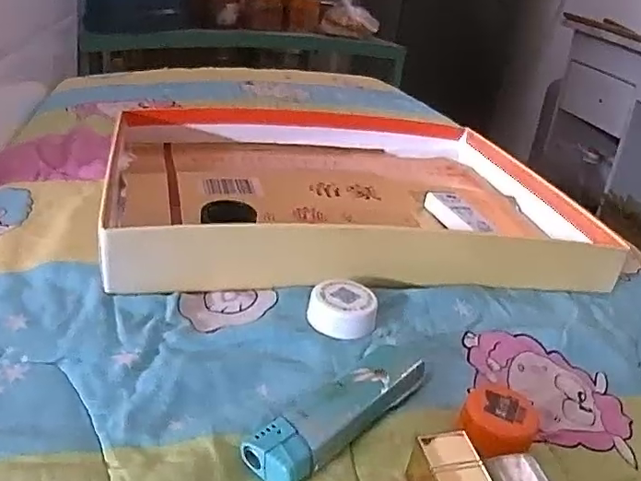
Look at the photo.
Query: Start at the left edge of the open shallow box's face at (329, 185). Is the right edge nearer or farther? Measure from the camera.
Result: farther
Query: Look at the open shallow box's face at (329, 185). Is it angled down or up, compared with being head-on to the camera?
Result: up
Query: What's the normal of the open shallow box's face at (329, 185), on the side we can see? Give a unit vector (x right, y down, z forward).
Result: (0.13, -0.91, -0.39)
